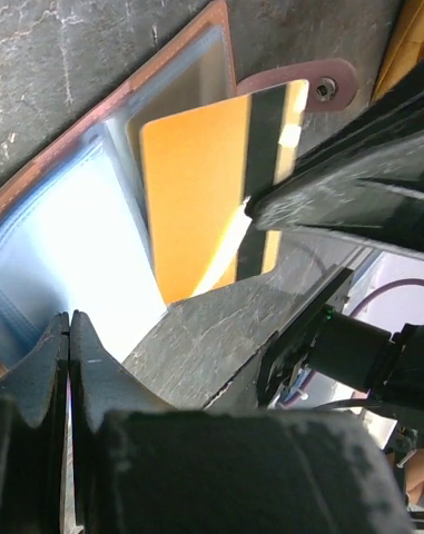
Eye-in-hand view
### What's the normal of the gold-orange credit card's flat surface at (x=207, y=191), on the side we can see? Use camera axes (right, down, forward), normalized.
(0.40, 0.60, -0.70)

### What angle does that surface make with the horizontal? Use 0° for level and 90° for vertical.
35 degrees

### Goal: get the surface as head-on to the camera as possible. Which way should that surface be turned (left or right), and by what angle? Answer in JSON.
{"turn": "left", "degrees": 27}

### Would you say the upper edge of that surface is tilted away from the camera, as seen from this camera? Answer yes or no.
no

